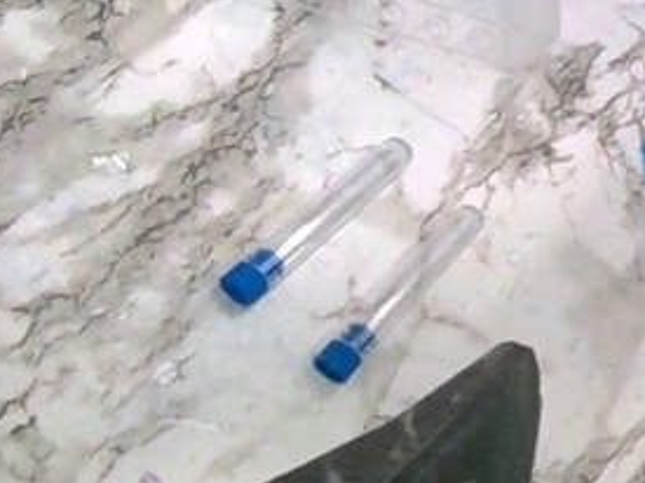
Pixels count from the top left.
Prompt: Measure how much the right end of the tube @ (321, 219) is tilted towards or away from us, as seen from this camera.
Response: 31° away

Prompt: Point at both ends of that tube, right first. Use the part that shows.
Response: (406, 143) and (232, 299)

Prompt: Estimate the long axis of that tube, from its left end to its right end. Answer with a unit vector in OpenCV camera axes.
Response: (0.62, -0.61, 0.49)

